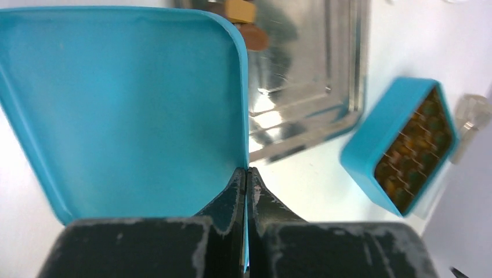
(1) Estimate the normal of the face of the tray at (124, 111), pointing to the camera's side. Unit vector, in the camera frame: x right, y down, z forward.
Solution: (-0.21, 0.42, -0.88)
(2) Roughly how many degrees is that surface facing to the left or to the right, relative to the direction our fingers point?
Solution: 13° left
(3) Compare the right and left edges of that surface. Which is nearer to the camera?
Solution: right
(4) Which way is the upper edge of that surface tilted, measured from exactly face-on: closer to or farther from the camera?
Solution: closer
